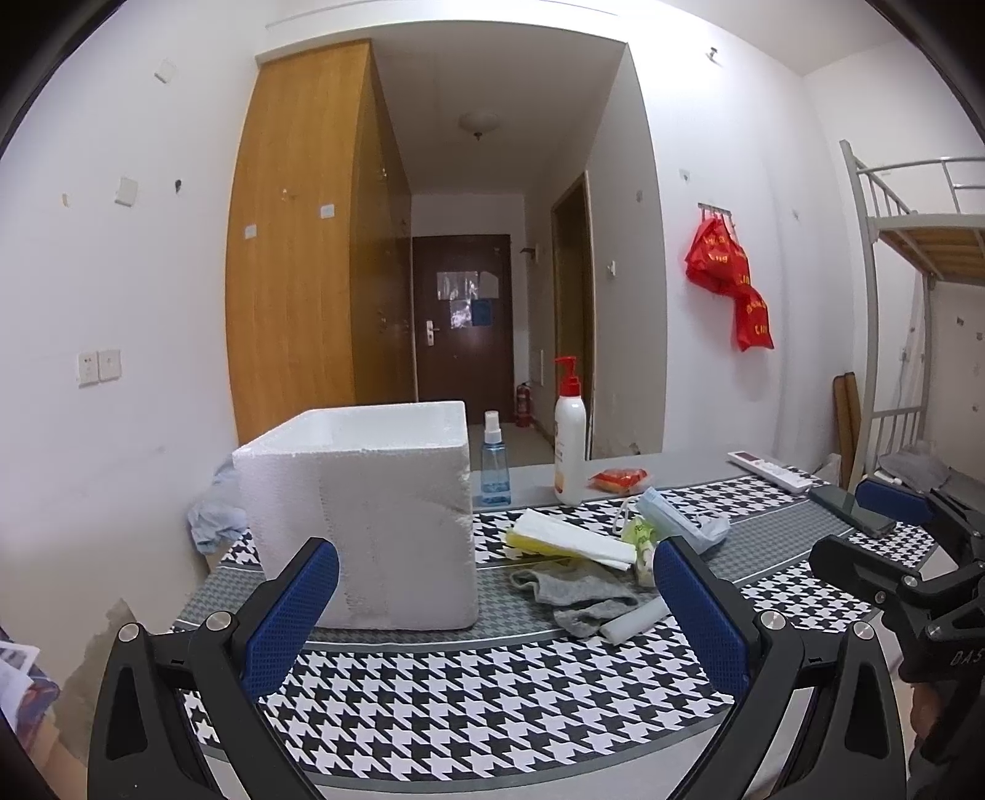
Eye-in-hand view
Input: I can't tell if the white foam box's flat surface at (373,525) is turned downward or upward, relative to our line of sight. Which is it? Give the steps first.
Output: Normal (right, down, forward): x=0.15, y=0.14, z=-0.98
Result: down
